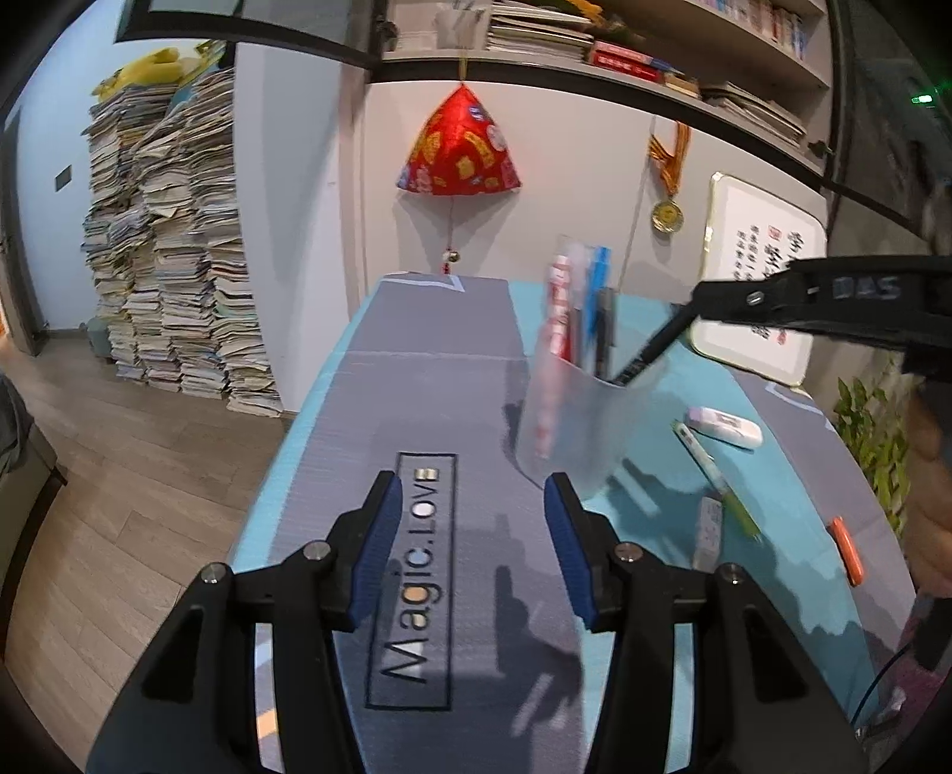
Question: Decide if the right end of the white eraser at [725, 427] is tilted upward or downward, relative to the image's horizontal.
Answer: Downward.

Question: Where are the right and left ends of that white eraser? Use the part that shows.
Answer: [763, 440] and [686, 414]

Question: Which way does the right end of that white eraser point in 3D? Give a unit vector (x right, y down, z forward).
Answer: [0.90, 0.28, -0.34]

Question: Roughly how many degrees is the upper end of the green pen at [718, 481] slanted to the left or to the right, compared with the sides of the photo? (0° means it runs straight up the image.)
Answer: To the left by 35°.

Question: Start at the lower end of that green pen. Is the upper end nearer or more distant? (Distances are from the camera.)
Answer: More distant.

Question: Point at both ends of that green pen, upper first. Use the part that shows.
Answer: [674, 421] and [758, 542]

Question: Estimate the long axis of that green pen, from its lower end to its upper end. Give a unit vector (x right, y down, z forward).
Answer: [-0.24, -0.62, 0.75]

